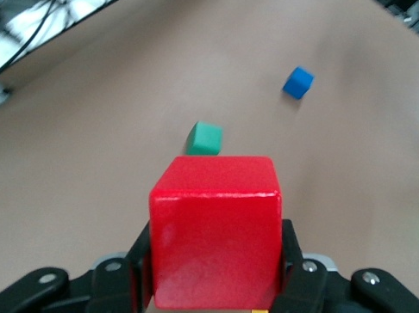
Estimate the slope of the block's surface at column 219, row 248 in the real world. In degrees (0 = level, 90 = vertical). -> 47°
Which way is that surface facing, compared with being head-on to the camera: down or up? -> down
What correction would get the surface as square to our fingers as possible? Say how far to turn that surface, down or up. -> turn it 1° up
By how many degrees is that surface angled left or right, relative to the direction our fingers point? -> 2° right
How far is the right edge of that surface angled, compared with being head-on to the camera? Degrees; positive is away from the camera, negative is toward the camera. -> -2
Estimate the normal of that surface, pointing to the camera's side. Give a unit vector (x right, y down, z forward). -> (-0.06, 0.24, -0.97)
